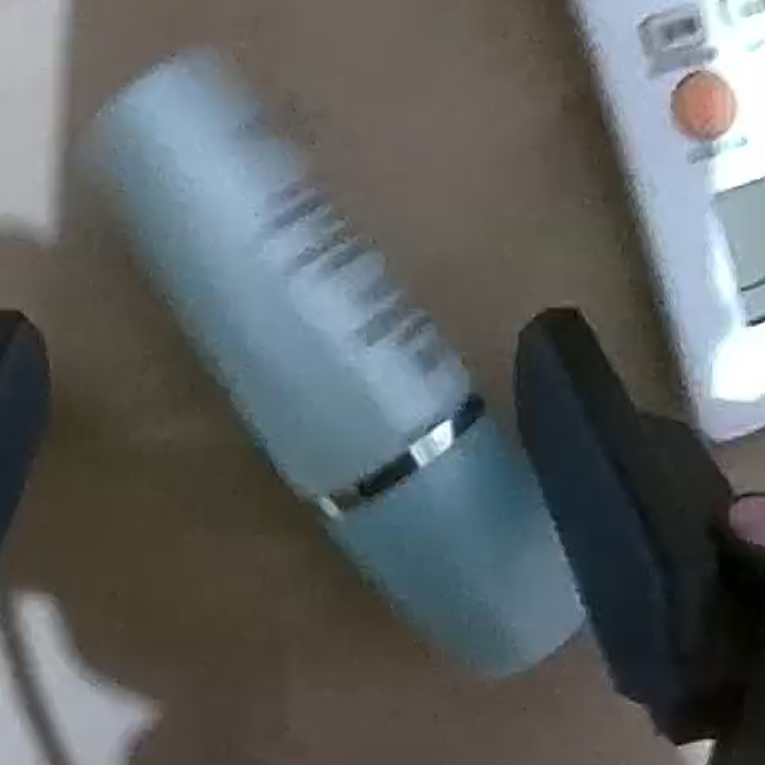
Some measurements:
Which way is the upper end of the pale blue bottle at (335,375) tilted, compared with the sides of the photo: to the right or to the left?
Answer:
left
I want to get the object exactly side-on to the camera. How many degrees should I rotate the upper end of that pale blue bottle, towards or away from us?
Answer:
turn it away from us by 5°
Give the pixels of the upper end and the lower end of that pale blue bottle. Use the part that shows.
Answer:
(125,85) and (554,654)
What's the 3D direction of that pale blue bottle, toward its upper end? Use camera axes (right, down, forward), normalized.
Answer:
x=-0.60, y=-0.80, z=-0.10
